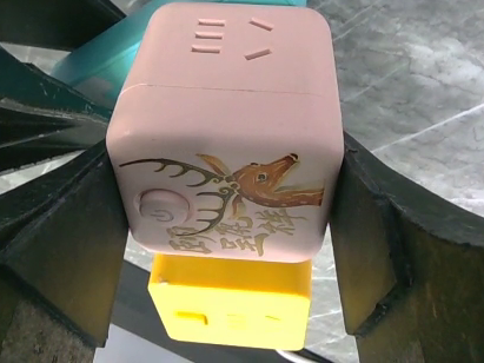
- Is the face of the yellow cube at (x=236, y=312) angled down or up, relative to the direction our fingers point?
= Up
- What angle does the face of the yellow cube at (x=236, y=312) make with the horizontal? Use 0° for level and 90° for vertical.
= 6 degrees
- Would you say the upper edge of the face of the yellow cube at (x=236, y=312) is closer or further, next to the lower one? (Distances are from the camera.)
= Closer
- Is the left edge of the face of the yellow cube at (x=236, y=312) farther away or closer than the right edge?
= Farther away
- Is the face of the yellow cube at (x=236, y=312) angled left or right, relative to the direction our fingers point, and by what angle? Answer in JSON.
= {"direction": "left", "degrees": 9}
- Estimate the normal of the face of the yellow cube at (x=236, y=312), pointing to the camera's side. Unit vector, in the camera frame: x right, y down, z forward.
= x=-0.16, y=0.76, z=-0.63
